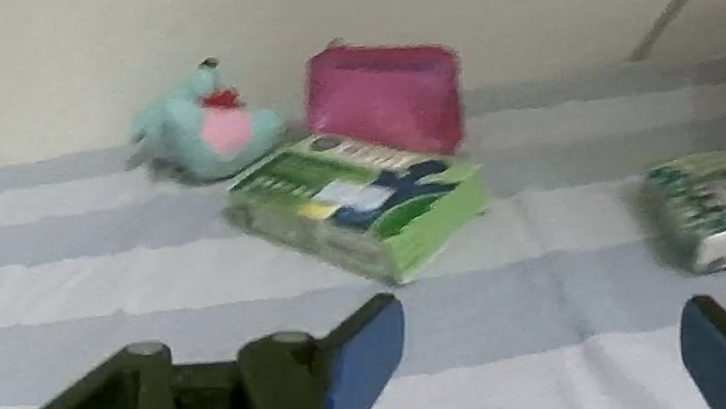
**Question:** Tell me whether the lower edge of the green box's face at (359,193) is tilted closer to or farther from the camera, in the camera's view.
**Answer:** closer

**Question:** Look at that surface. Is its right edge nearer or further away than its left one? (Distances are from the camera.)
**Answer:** nearer

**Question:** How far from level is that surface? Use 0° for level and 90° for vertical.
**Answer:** 1 degree

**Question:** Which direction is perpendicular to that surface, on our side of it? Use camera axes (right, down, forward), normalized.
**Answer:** [-0.21, -0.84, -0.50]

